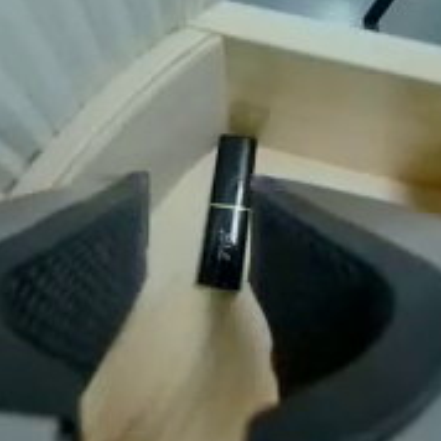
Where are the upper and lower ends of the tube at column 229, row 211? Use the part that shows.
column 237, row 135 and column 219, row 291

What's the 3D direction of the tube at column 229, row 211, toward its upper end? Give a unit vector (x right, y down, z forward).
x=0.12, y=-0.99, z=0.05

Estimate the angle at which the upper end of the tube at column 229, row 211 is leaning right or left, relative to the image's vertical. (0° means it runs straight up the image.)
7 deg right

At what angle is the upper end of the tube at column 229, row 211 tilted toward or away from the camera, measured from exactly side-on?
5 deg away

